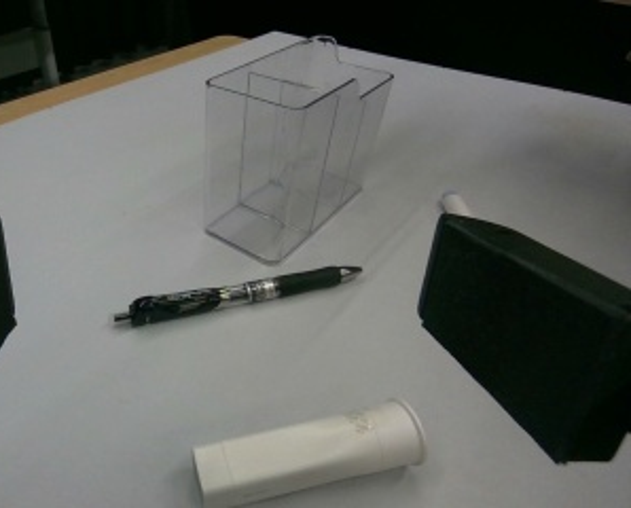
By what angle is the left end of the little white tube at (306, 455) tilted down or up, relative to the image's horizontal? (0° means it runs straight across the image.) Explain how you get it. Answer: Ends: left (198, 478); right (422, 430)
Result: 12° down
